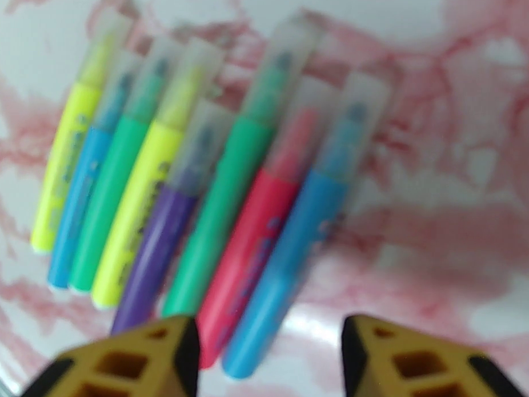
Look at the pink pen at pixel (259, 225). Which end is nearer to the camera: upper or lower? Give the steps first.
Ends: upper (322, 81); lower (195, 365)
Axis, lower to upper (right, down, forward): (0.39, -0.89, -0.22)
Result: Upper.
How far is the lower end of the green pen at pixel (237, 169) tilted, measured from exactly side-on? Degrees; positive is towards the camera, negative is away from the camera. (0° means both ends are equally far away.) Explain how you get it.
Ends: lower (176, 321); upper (301, 16)
Axis, upper to lower (right, down, forward): (-0.38, 0.90, 0.20)
Result: -11
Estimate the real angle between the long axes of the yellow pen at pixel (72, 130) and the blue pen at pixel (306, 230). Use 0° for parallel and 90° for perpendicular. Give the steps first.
Ends: upper (120, 11); lower (40, 252)
Axis, lower to upper (right, down, forward): (0.42, -0.88, -0.23)
Other ends: upper (374, 77); lower (230, 376)
Other axis, lower to upper: (0.39, -0.89, -0.23)
Result: 2°.
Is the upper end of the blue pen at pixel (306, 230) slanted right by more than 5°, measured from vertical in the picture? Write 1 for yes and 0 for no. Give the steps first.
Ends: upper (374, 77); lower (230, 376)
Result: 1
